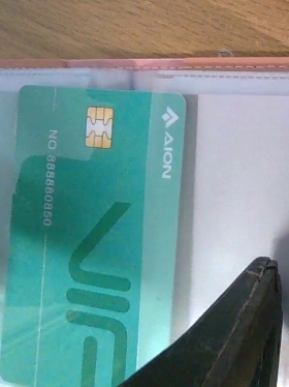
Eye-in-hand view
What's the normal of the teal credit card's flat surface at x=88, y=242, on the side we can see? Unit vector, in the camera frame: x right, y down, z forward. x=-0.60, y=0.12, z=-0.79
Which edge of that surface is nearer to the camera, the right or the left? The right edge
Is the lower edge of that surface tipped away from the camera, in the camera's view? Yep
